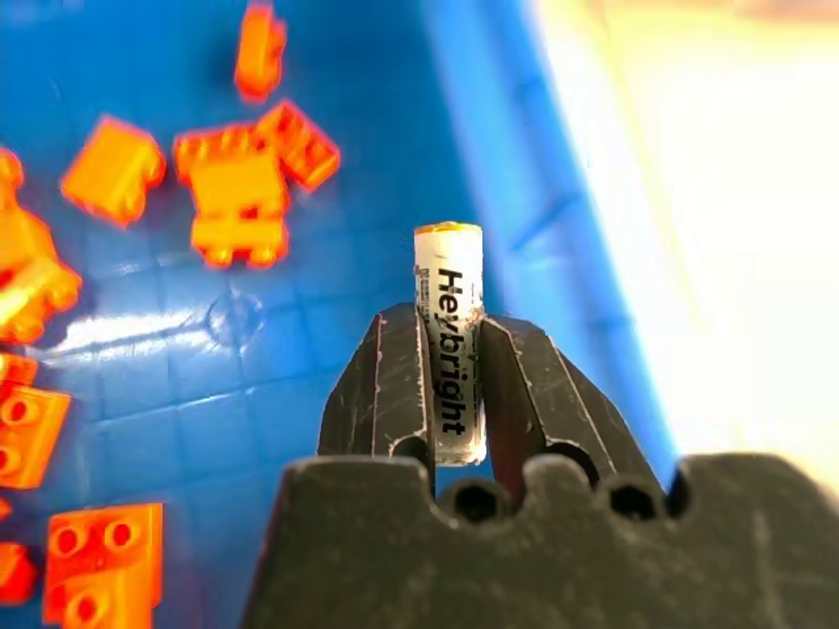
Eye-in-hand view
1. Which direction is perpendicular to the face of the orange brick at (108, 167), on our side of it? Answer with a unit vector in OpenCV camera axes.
(0.16, -0.27, -0.95)
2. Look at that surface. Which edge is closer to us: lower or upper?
Lower
